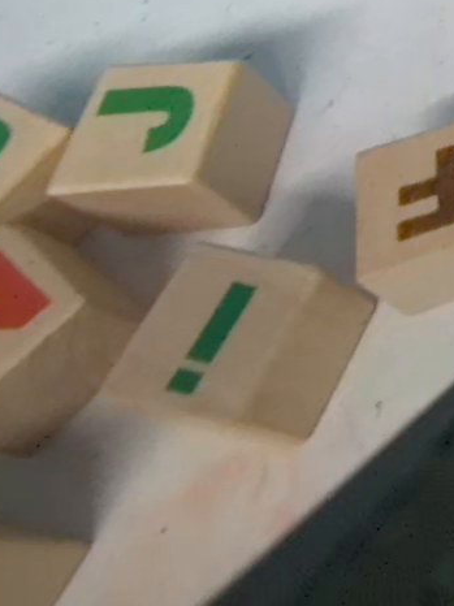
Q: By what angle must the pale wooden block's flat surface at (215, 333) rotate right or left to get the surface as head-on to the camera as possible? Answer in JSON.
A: {"turn": "right", "degrees": 27}
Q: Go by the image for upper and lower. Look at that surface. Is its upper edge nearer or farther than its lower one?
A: farther
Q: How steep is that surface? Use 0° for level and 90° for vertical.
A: 1°
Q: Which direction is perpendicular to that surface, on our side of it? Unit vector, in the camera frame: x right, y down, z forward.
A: x=-0.43, y=-0.30, z=-0.85
